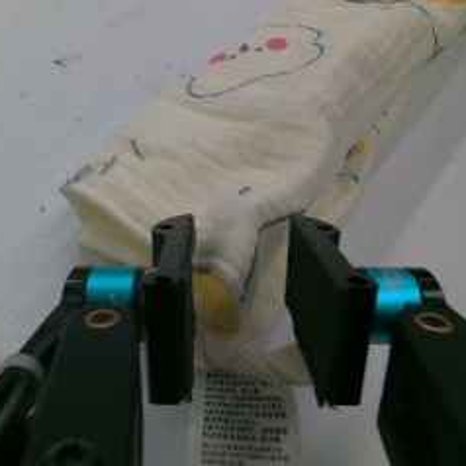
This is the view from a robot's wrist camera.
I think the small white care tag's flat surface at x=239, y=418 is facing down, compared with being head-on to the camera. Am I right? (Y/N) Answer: N
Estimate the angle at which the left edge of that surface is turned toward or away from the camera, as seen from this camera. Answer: toward the camera by 8 degrees
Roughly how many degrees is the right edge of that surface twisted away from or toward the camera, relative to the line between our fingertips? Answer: away from the camera by 3 degrees
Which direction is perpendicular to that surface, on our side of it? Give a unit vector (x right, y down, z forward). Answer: (0.11, -0.55, -0.83)
